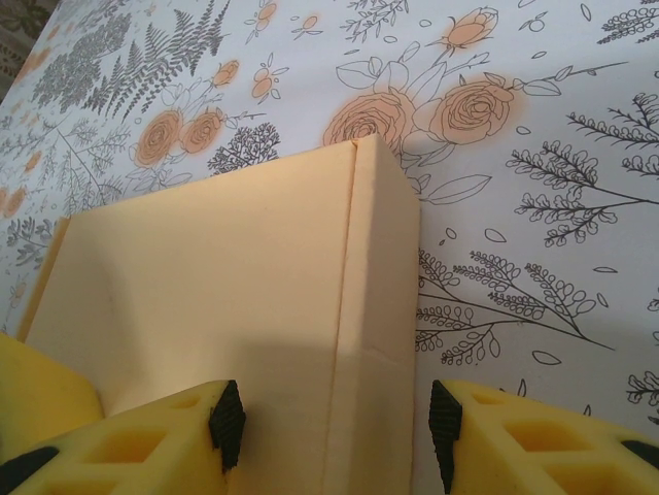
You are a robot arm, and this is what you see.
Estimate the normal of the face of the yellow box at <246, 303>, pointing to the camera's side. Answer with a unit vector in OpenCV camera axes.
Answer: [-0.48, -0.32, -0.82]
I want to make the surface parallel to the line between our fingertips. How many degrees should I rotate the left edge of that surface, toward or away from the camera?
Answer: Turn it 28 degrees toward the camera.
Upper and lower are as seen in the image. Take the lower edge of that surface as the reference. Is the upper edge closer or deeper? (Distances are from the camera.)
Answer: Deeper.
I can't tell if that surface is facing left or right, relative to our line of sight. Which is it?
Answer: Left.
